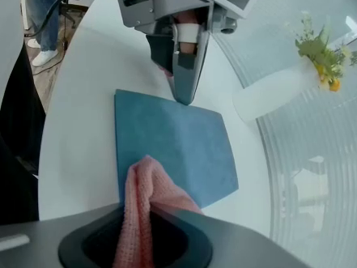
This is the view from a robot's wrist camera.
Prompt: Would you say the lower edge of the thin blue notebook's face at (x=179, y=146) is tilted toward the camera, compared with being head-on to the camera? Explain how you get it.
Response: Normal (right, down, forward): x=0.66, y=-0.32, z=-0.68
Result: Yes

